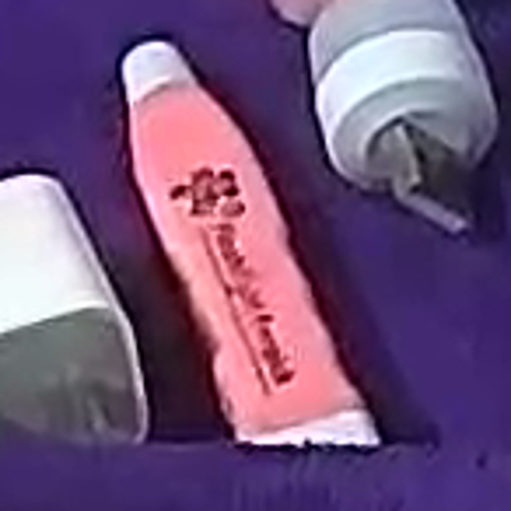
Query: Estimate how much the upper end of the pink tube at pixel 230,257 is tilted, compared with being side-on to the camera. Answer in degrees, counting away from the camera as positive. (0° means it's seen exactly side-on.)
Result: 43
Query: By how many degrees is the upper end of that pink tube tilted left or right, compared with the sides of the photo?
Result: Left by 21 deg
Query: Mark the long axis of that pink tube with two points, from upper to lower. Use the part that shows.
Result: 149,44 and 312,471
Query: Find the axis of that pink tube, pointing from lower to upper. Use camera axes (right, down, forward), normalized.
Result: [-0.27, -0.69, 0.68]
